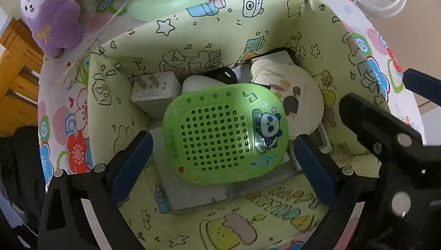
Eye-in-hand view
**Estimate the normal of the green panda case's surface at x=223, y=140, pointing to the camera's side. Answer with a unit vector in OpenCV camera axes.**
[-0.01, 0.10, -0.99]

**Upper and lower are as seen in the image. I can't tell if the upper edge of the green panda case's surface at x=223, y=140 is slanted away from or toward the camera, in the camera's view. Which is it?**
toward the camera

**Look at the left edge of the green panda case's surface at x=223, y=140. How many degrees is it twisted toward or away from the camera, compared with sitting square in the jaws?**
1 deg away from the camera

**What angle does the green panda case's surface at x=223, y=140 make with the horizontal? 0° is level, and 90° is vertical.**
15 deg

